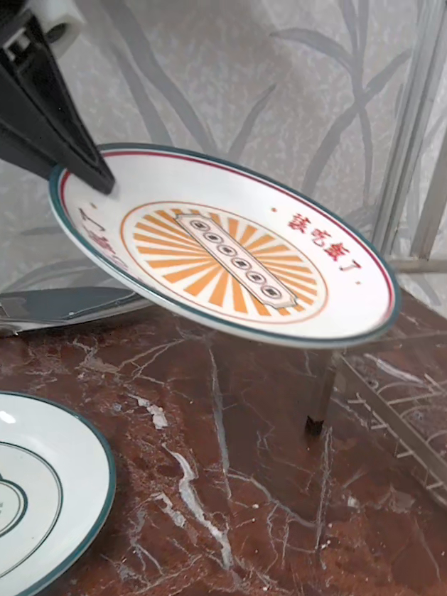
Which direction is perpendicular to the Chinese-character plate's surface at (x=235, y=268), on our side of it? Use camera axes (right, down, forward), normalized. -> x=0.25, y=-0.83, z=-0.50
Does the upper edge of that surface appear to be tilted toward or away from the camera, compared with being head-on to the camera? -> away from the camera
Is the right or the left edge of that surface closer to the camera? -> the left edge
